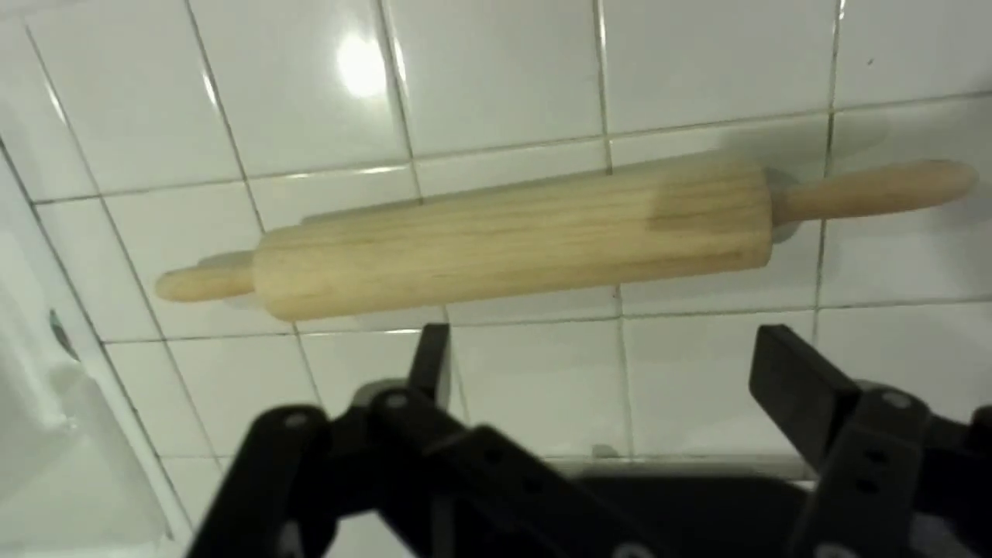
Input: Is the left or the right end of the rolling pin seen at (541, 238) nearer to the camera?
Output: right
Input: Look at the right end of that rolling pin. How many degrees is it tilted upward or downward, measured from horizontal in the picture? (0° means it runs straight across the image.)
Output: 8° up
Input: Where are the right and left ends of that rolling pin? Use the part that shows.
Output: (977, 179) and (156, 290)
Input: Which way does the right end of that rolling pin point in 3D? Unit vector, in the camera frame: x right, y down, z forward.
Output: [0.97, -0.12, -0.20]
